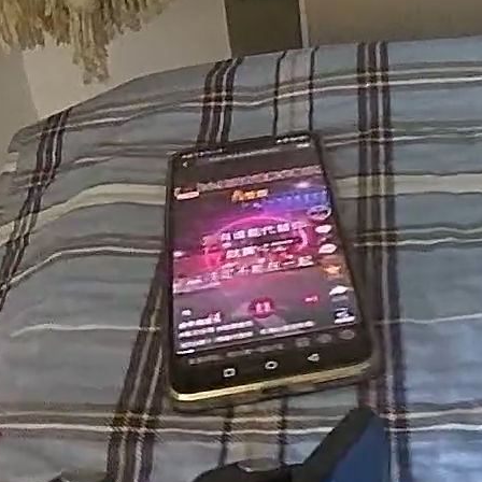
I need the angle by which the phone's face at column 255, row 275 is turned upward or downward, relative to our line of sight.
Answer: up by 50°
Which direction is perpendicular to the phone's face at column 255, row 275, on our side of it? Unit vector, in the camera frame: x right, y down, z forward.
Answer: x=-0.16, y=-0.79, z=-0.60
